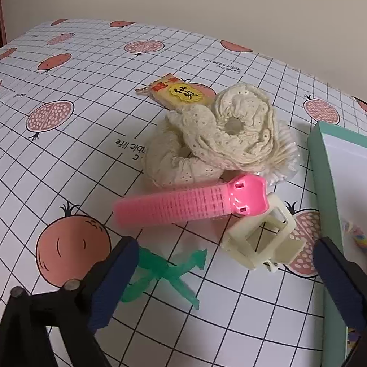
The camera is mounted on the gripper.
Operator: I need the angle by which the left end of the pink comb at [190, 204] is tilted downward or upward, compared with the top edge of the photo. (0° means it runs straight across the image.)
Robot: Down by 9°
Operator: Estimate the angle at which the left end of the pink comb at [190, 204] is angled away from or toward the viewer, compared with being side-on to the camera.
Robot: Away by 7°
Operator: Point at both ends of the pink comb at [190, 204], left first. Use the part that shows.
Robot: [114, 215] and [267, 192]
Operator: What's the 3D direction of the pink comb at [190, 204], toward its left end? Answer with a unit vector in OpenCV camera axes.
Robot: [-0.98, 0.16, 0.13]
